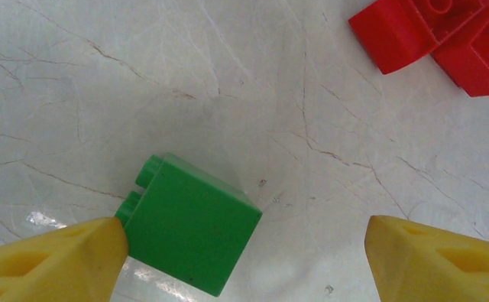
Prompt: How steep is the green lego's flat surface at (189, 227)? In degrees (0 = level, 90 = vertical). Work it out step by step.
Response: Normal (right, down, forward): [0.14, 0.08, -0.99]
Up: [0.21, 0.08, -0.97]
Result: 4 deg

